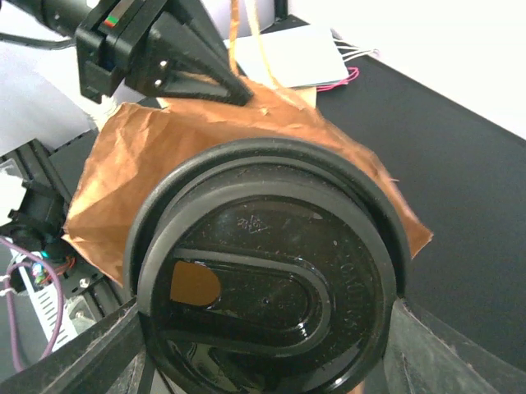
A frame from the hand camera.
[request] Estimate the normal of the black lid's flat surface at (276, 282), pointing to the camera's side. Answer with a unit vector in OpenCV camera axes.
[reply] [-0.01, 0.23, -0.97]
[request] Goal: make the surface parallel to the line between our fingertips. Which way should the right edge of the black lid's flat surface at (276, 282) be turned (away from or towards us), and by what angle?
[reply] 0°
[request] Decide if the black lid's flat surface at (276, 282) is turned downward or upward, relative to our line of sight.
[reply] down
